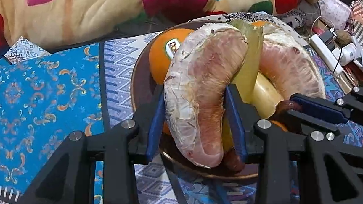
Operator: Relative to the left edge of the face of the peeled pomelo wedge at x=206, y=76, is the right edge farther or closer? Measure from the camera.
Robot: farther
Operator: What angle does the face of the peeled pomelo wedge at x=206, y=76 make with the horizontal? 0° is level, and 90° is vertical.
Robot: 39 deg
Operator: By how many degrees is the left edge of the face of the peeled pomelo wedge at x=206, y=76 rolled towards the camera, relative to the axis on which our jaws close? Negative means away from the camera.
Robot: 28
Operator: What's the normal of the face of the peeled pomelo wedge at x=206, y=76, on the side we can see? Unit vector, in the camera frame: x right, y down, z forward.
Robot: (0.41, 0.15, -0.90)
